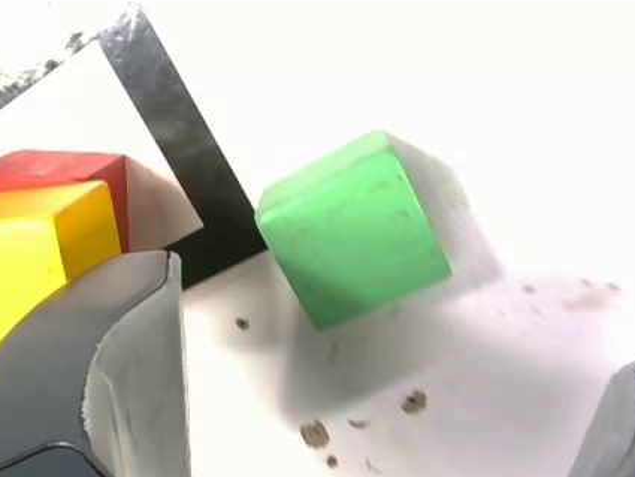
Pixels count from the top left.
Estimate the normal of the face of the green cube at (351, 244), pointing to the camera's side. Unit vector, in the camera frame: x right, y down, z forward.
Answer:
(-0.01, 0.31, -0.95)
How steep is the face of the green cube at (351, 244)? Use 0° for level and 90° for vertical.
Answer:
1 deg
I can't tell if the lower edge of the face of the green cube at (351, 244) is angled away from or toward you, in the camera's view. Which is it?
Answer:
away
